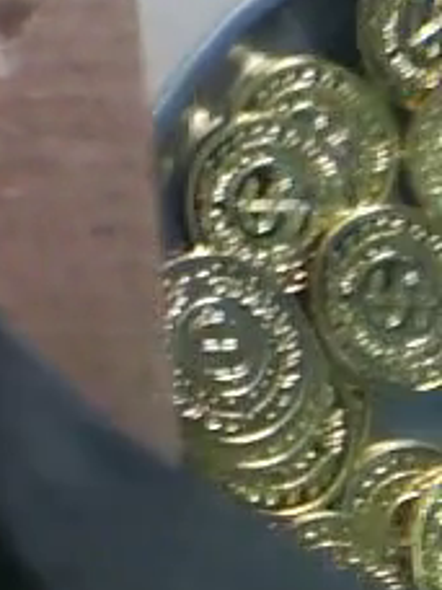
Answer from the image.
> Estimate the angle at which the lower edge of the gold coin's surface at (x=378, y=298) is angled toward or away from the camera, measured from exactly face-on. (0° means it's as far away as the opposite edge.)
0°.
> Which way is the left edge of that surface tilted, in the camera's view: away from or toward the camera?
Toward.
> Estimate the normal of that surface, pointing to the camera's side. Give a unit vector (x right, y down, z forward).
x=0.39, y=0.01, z=-0.92
